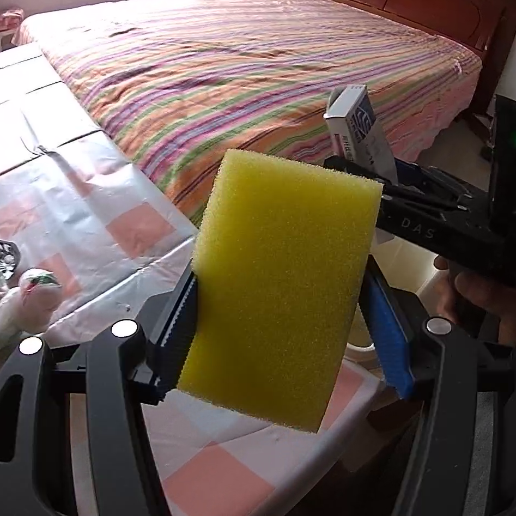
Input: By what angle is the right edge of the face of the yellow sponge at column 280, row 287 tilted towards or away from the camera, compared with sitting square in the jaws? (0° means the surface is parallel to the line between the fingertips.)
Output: 5 deg towards.
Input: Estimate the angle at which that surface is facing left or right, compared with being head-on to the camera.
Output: 4 deg left.
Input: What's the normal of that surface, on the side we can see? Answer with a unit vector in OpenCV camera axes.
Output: (-0.14, 0.01, -0.99)
